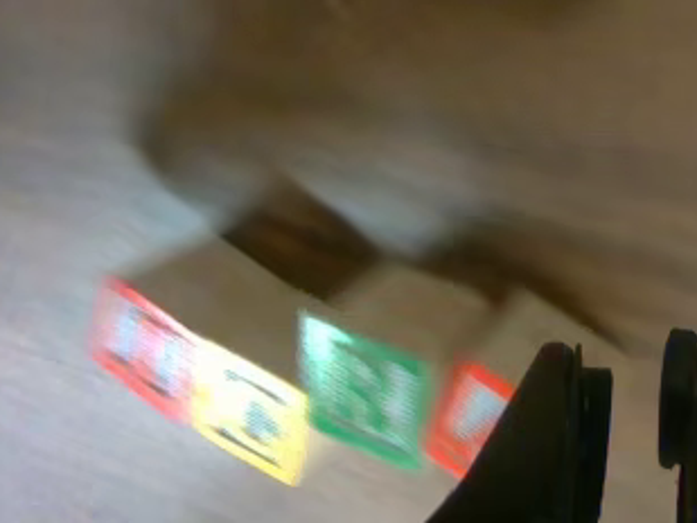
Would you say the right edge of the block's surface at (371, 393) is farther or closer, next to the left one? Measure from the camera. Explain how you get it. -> Normal (right, down, forward): x=-0.55, y=0.42, z=-0.72
Result: Closer
